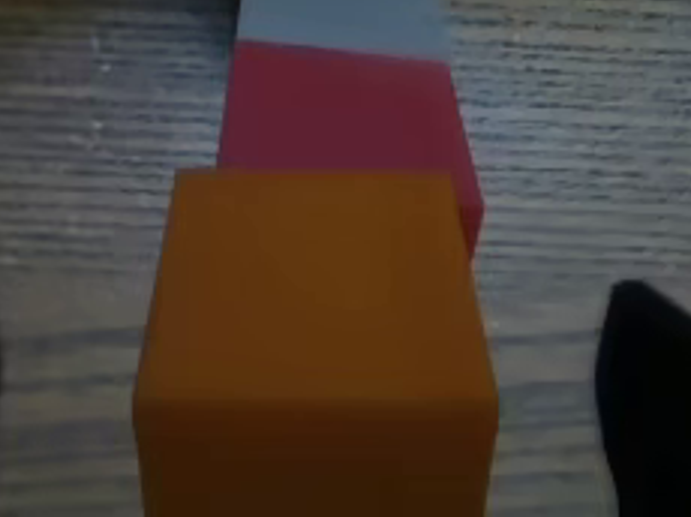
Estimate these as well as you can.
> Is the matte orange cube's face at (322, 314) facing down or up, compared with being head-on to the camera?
up
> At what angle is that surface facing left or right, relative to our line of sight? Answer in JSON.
{"direction": "right", "degrees": 2}
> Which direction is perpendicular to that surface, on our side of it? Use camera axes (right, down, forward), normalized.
[0.04, -0.71, -0.70]
